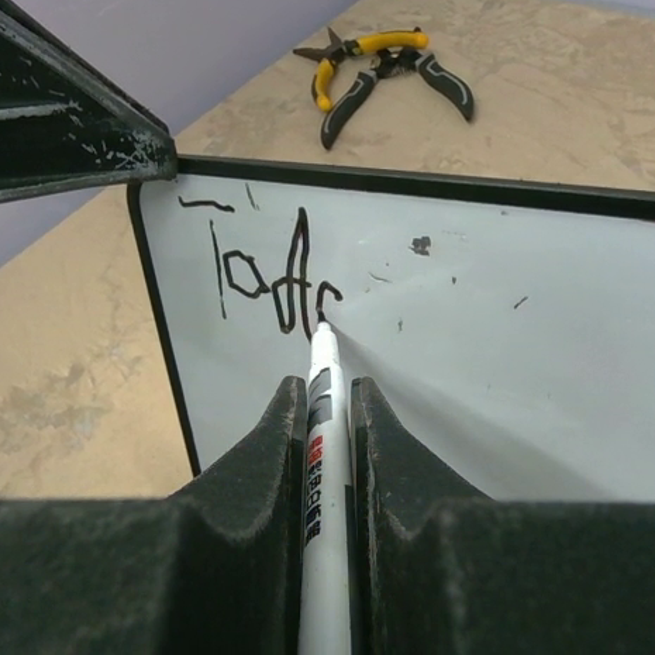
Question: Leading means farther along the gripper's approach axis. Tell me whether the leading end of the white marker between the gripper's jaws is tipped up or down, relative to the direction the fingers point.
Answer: down

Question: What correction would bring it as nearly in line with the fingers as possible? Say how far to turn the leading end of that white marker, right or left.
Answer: turn it 1 degree right

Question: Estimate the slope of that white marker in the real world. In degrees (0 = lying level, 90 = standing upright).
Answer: 31 degrees

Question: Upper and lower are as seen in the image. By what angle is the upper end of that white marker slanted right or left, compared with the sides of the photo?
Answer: 0 degrees

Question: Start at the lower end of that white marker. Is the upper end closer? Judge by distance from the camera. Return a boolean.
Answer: false

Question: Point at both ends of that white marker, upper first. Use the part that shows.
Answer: x=326, y=314 and x=328, y=654

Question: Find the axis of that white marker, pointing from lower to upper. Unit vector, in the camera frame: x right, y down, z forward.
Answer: [0.00, -0.35, 0.94]

